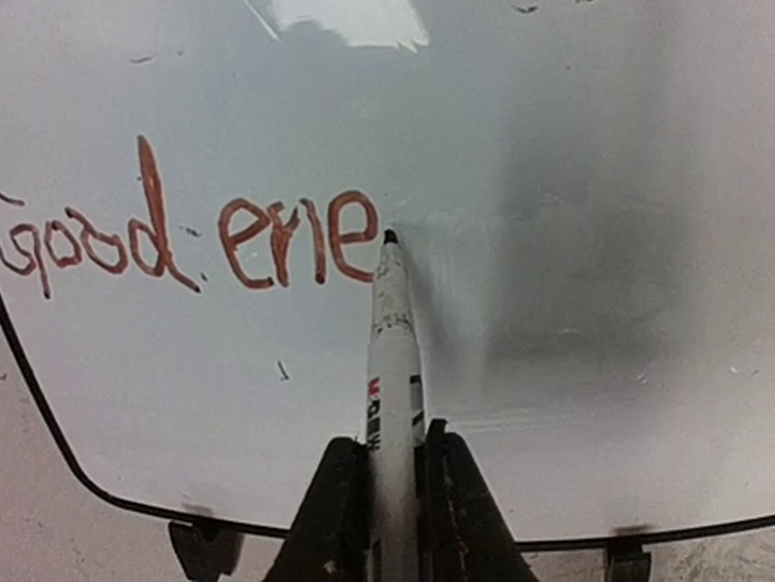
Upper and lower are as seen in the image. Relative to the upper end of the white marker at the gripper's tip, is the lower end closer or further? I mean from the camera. Closer
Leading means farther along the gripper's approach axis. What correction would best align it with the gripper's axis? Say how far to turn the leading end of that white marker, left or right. 0 degrees
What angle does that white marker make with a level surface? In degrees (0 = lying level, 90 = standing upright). 28 degrees
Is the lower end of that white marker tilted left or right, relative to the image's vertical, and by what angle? 0 degrees
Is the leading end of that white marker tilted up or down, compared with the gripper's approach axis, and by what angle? 4 degrees down
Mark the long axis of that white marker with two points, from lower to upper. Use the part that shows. column 393, row 581 and column 391, row 231
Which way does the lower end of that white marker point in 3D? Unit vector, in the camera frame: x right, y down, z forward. (0.00, 0.58, -0.82)
